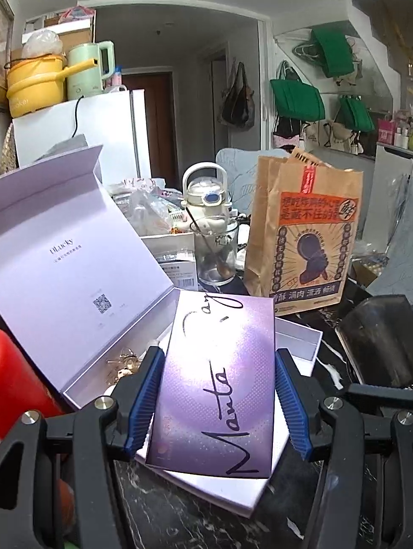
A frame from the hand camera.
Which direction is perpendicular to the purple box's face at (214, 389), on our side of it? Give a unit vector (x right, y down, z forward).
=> (0.01, -0.65, -0.76)
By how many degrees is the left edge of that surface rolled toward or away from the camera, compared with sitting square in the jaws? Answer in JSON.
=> {"direction": "toward", "degrees": 1}
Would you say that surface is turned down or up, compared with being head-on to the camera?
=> up
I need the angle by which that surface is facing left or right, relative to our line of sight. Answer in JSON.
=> {"direction": "right", "degrees": 2}
